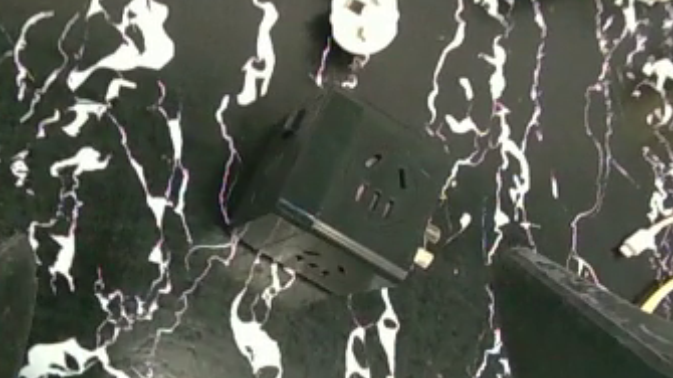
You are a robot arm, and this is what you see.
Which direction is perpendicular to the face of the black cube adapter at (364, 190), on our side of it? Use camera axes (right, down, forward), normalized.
x=0.43, y=-0.19, z=-0.88

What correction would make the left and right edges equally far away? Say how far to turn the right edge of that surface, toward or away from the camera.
turn it toward the camera by 28°

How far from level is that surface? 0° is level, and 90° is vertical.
1°

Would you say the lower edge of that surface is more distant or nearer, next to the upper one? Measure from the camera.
nearer

